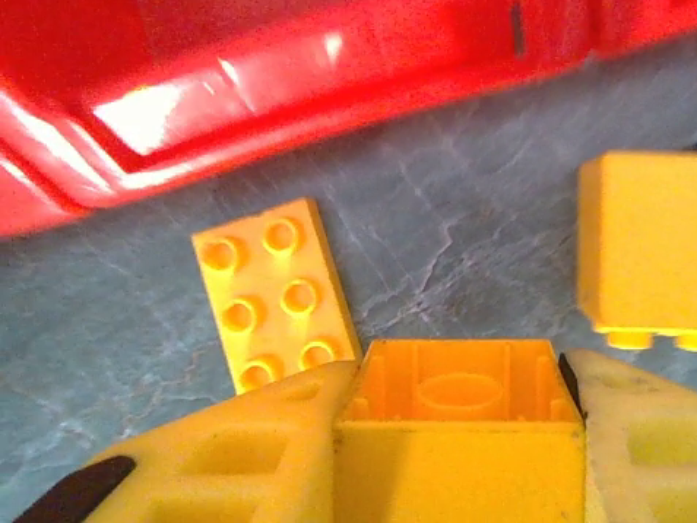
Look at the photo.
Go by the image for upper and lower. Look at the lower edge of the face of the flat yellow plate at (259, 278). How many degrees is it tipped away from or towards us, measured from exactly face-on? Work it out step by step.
Normal (right, down, forward): (-0.18, 0.06, -0.98)
Result: 5° away

